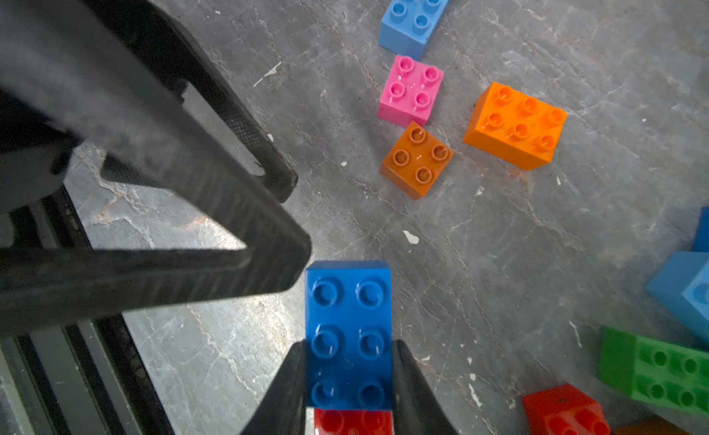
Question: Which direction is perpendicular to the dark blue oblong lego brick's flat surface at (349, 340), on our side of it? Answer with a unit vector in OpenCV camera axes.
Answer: x=-0.01, y=-0.19, z=-0.98

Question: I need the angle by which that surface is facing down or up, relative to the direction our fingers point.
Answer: 38° up

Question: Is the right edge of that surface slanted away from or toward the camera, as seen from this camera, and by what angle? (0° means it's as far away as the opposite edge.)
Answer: 2° toward

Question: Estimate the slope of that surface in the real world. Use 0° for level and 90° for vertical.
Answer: 6°

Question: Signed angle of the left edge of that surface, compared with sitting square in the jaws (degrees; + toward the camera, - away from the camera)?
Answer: -2

